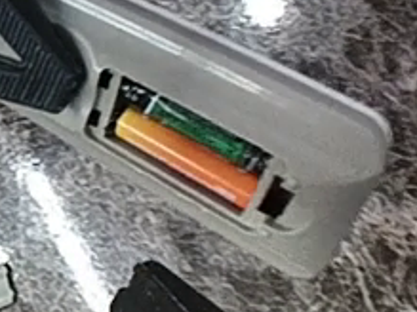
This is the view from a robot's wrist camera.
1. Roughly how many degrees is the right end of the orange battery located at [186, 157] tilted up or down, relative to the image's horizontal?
Down by 31 degrees.
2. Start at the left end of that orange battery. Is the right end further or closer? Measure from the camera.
Closer.
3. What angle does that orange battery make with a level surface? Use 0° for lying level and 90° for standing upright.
10 degrees.
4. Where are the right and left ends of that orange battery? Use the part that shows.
[252, 197] and [120, 117]
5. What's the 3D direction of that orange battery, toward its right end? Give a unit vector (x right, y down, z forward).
[0.85, 0.49, -0.19]
